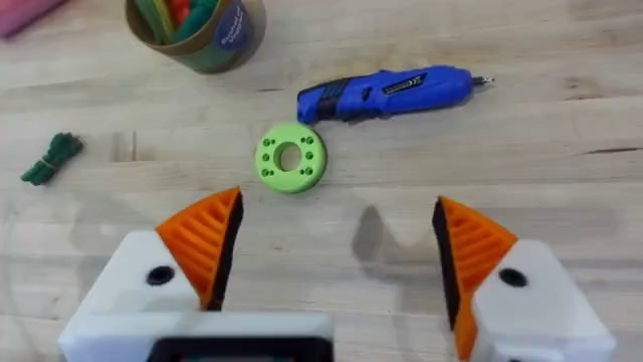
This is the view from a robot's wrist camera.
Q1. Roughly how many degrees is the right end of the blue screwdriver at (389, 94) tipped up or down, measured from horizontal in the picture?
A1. up by 8 degrees

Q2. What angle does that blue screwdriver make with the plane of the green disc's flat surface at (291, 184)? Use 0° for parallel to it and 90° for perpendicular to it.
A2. 1 degree

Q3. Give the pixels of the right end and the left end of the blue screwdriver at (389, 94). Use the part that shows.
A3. (493, 79) and (296, 107)

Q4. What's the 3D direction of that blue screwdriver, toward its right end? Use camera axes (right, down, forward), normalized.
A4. [0.95, -0.08, -0.29]

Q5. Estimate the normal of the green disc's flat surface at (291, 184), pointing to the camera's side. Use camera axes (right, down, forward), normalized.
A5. [-0.27, -0.13, -0.95]

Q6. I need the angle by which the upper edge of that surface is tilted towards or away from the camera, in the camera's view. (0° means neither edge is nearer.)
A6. away from the camera by 8 degrees

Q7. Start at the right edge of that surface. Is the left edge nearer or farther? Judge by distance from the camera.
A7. farther

